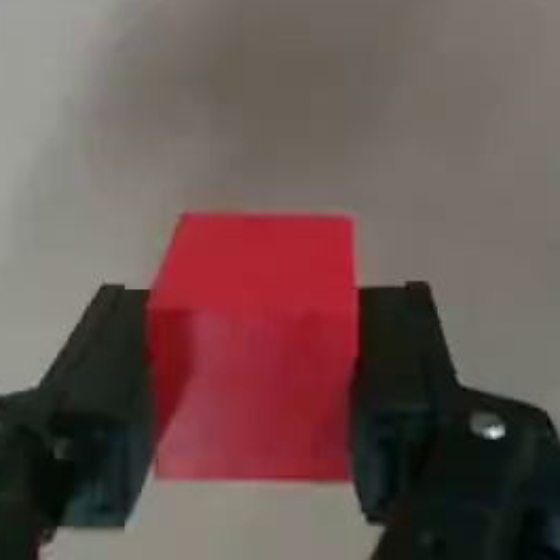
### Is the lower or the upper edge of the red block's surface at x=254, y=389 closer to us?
Upper

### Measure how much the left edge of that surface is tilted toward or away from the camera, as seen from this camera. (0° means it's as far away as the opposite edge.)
Away by 8°

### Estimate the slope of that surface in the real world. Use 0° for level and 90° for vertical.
12°

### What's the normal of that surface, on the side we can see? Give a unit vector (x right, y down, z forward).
[-0.09, 0.49, -0.87]

